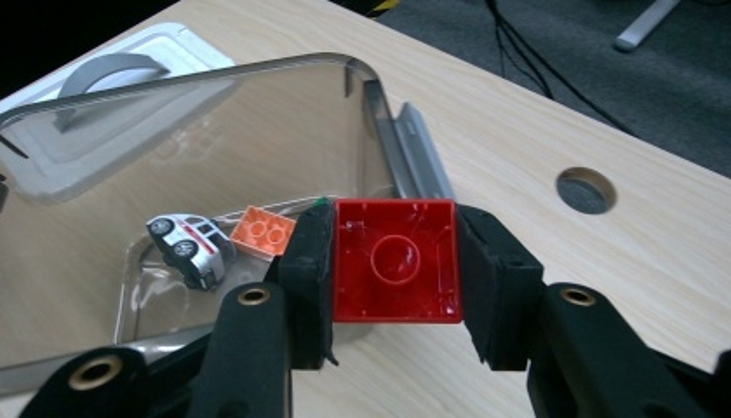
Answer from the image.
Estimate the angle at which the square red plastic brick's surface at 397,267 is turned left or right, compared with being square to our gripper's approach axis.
left by 6°

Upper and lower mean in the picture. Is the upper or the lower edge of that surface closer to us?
the lower edge

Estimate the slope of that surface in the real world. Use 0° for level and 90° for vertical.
14°

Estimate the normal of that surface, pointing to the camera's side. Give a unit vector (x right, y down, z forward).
[-0.06, -0.29, -0.95]

